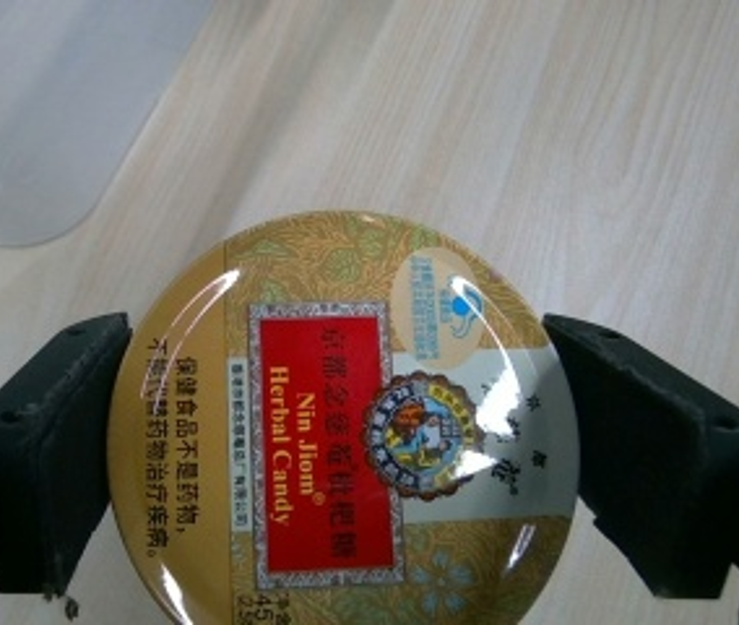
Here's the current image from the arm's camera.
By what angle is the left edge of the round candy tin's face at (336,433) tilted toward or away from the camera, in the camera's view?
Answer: Toward the camera by 7 deg.
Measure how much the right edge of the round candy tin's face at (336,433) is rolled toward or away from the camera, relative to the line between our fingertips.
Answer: Away from the camera by 2 deg.
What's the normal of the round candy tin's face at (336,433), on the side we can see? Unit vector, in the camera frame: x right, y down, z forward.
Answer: x=0.17, y=-0.17, z=-0.97
